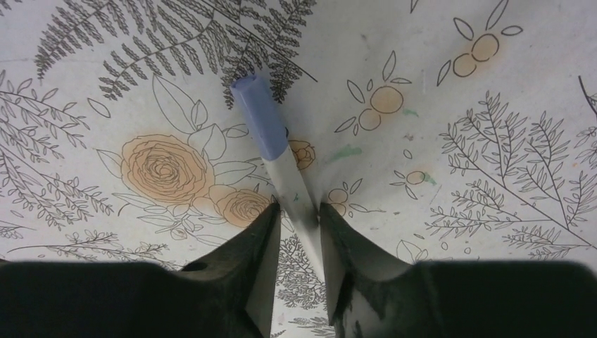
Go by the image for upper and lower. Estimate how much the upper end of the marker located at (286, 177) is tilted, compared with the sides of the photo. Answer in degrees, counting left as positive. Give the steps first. Ends: upper (245, 76); lower (326, 278)
Result: 22
